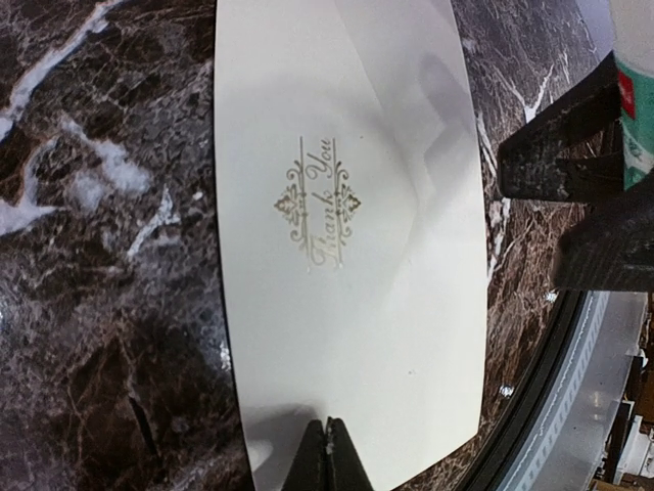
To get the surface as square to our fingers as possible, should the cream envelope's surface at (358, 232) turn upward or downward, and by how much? Turn it 23 deg downward
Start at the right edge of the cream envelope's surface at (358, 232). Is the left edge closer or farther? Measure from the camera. Closer
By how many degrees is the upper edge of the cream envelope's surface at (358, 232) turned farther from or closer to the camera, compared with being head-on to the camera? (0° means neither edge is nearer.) 2 deg farther from the camera
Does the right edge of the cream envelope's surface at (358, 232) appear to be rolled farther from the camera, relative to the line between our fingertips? Yes
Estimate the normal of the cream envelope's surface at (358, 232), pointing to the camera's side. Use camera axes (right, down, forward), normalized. [0.54, 0.00, -0.84]
